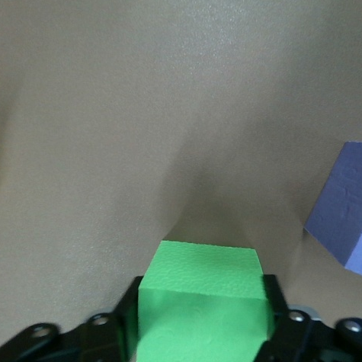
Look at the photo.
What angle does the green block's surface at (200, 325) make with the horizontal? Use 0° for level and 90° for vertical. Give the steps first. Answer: Normal (right, down, forward): x=-0.11, y=0.10, z=-0.99
Up: x=-0.11, y=0.15, z=-0.98
Result: 3 degrees.
